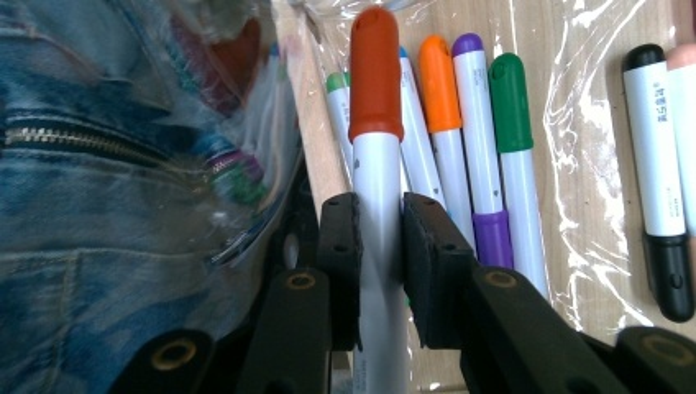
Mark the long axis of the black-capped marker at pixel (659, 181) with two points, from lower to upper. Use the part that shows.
(676, 321) and (643, 44)
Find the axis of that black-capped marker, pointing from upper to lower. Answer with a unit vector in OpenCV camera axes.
(0.22, 0.97, 0.12)
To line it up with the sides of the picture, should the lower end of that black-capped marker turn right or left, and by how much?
turn it 7° left
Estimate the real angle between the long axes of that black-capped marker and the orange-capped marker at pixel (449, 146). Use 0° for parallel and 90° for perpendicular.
1°
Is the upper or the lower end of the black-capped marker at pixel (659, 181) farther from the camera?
the lower end
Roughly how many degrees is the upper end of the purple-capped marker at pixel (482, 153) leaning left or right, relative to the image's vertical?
8° left
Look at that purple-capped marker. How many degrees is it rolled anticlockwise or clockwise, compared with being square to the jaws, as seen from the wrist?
10° anticlockwise
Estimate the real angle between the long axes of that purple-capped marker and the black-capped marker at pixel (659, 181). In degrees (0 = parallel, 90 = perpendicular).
4°
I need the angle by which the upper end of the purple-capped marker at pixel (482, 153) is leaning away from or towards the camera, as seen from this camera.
2° towards the camera
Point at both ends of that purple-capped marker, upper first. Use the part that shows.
(465, 34) and (497, 269)
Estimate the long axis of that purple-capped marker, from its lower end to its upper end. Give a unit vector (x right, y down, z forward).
(-0.17, -0.98, -0.10)
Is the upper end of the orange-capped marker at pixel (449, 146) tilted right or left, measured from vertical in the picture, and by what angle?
10° left
